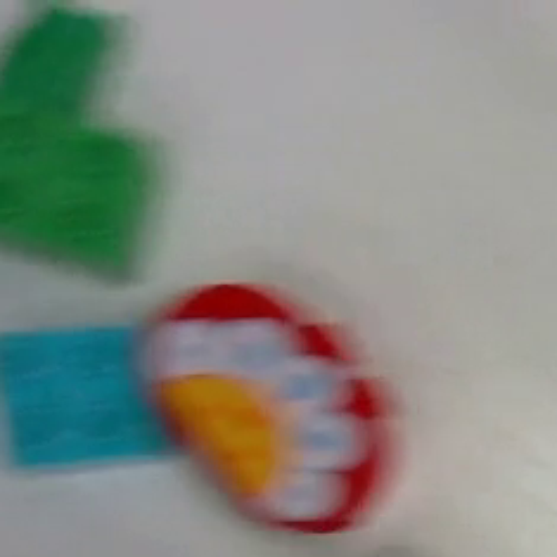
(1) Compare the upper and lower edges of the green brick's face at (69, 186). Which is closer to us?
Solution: Lower
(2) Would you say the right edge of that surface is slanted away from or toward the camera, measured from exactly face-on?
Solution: Toward
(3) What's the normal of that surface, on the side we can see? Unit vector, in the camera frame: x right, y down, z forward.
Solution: x=-0.10, y=-0.28, z=-0.96
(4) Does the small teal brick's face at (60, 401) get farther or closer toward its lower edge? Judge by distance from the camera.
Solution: Closer
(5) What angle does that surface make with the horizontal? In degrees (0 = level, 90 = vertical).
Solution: 5°
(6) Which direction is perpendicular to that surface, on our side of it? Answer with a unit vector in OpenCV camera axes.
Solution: x=-0.02, y=-0.28, z=-0.96
